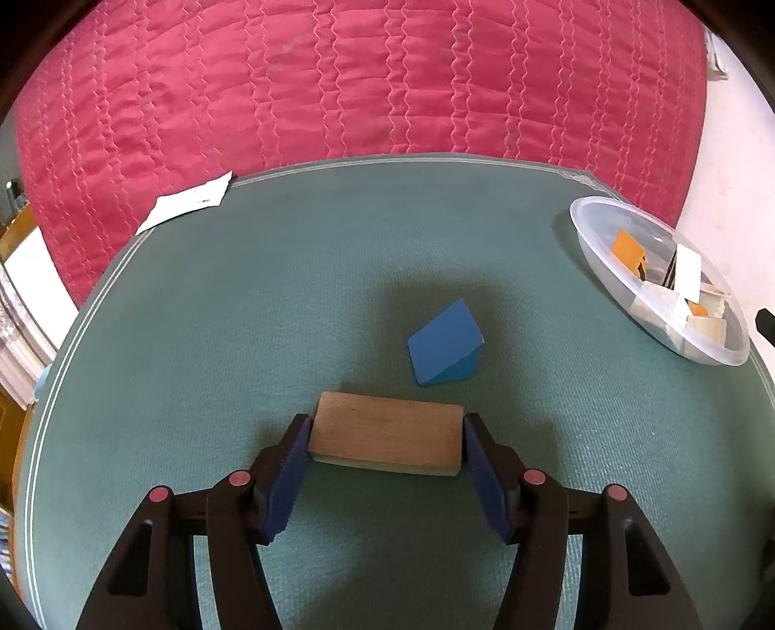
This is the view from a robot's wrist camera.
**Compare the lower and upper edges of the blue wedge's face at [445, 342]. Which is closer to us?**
Lower.

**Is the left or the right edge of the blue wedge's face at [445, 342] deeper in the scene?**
Left.

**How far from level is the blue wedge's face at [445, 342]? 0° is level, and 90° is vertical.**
45°.

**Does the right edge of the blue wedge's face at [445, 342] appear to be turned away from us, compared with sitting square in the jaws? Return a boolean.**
False

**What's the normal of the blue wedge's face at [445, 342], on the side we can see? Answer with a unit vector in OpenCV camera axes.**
(-0.71, -0.40, -0.58)

